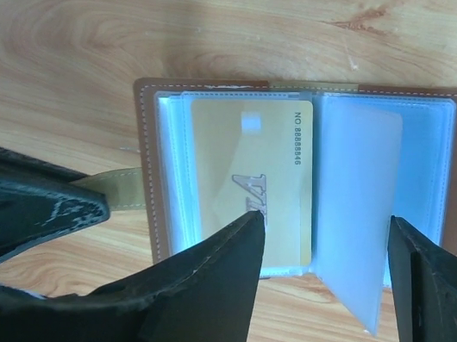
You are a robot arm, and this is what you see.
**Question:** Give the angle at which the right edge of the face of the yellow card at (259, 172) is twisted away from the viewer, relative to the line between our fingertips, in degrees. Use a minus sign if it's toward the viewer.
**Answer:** 3

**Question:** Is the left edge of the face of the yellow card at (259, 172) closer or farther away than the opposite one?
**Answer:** farther away

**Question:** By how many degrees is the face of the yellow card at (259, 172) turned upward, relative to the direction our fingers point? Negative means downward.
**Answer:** 36

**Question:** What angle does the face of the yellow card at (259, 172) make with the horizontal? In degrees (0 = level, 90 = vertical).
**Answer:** 13°

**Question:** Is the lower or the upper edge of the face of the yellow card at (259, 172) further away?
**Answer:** lower

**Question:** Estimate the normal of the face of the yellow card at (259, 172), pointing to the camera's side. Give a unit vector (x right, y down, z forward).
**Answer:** x=-0.23, y=0.23, z=-0.94

